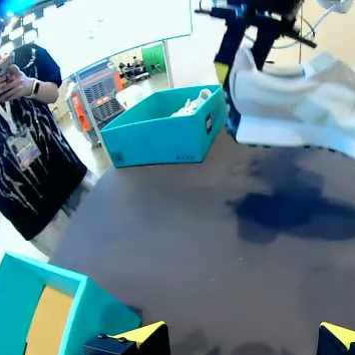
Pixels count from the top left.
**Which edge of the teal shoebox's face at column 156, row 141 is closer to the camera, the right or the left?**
the right edge

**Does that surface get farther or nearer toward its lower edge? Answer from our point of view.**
farther

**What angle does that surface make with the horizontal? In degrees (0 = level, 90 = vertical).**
89 deg

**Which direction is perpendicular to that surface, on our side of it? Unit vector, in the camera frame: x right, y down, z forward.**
[-0.31, 0.63, -0.71]

